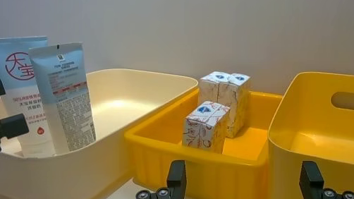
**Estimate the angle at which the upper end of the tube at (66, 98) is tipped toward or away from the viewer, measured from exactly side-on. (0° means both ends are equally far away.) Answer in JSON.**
{"direction": "toward", "degrees": 8}

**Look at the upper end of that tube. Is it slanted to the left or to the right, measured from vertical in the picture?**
left

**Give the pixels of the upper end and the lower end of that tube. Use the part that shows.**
(55, 44) and (77, 149)

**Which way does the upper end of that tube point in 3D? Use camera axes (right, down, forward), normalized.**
[-0.10, -0.98, -0.19]

